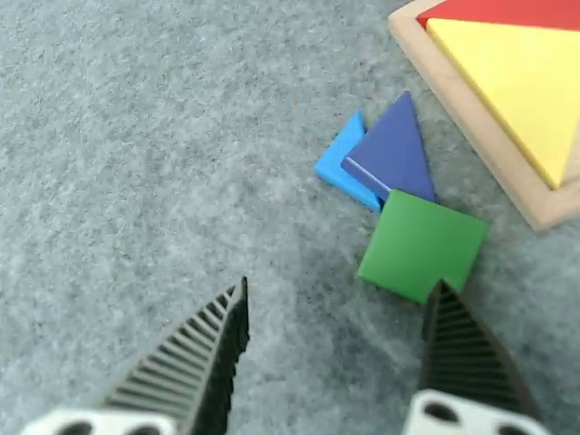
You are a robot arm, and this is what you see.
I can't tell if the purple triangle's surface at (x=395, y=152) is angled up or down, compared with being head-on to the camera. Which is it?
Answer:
up
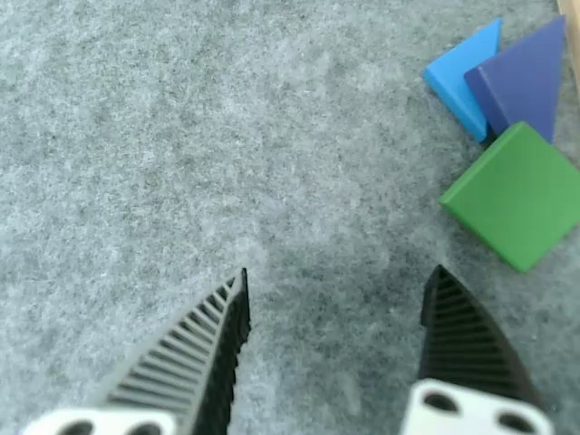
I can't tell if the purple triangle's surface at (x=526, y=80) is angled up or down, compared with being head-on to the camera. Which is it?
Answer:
up
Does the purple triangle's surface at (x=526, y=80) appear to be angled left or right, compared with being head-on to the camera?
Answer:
right
